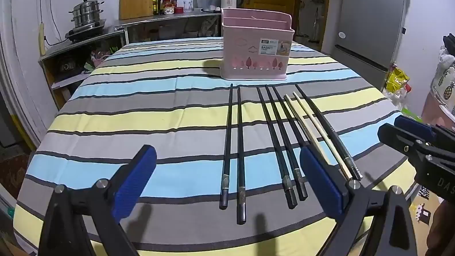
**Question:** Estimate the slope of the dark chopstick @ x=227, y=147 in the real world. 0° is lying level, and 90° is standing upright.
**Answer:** 1°

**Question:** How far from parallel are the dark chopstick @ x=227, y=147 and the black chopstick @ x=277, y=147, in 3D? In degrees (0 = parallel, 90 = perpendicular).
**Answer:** 4°

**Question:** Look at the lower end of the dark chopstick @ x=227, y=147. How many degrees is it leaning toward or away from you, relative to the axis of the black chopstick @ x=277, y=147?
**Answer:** 0°

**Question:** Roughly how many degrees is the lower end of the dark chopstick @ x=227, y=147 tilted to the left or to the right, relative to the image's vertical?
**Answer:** 4° left

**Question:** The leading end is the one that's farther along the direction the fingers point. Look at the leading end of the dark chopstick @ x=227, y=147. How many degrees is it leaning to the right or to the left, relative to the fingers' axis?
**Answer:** 3° right

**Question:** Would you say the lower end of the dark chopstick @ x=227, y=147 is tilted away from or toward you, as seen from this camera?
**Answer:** toward

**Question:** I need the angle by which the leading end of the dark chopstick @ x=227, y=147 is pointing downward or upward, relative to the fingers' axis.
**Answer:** 17° up

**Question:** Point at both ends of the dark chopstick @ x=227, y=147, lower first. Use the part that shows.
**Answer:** x=223, y=209 and x=231, y=83

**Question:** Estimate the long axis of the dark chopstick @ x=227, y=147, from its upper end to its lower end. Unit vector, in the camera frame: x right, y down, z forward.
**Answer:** (-0.05, 0.68, -0.73)

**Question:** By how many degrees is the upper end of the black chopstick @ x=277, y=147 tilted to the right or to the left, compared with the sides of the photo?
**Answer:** 16° left

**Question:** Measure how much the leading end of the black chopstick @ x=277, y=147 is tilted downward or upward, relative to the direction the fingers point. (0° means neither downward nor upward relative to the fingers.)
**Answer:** 17° up

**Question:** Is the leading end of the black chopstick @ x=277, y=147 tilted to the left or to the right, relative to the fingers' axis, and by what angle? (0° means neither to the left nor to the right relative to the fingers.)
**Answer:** 1° left

